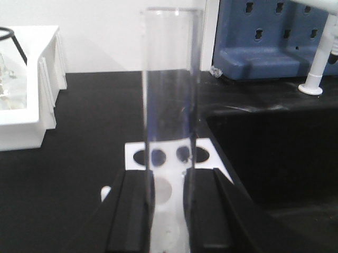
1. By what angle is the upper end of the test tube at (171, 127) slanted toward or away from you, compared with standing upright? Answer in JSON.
{"direction": "away", "degrees": 9}
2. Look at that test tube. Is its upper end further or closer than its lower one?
Closer.
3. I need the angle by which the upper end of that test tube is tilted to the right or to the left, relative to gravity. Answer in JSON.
{"direction": "left", "degrees": 3}
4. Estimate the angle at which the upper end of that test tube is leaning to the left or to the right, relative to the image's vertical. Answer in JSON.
{"direction": "left", "degrees": 1}
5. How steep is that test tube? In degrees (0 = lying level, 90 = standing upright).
80 degrees.
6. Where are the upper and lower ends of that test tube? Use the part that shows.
(168, 7) and (174, 252)
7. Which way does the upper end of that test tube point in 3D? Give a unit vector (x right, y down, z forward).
x=-0.03, y=-0.92, z=-0.40
